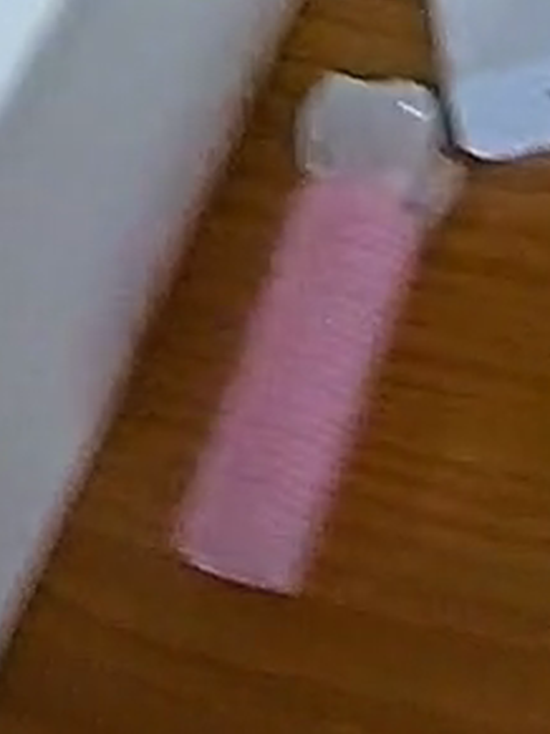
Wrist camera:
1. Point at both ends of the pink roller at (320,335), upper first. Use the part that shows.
(407,84) and (229,582)
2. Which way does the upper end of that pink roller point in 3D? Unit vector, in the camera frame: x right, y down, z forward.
(0.32, -0.90, 0.30)
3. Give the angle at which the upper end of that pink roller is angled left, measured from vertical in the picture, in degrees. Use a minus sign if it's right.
-20
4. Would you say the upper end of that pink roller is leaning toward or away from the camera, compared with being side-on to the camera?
Away
